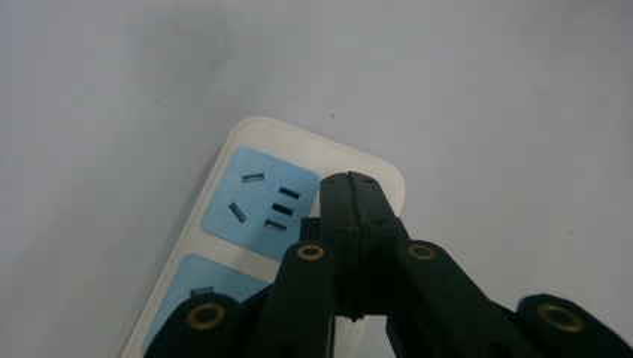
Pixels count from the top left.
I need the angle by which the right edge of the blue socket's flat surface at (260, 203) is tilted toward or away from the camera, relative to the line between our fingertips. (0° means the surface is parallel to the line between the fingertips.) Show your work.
Normal (right, down, forward): (0.06, -0.27, -0.96)
Line between the fingertips: (1.00, 0.01, 0.00)
Result: 3 deg away

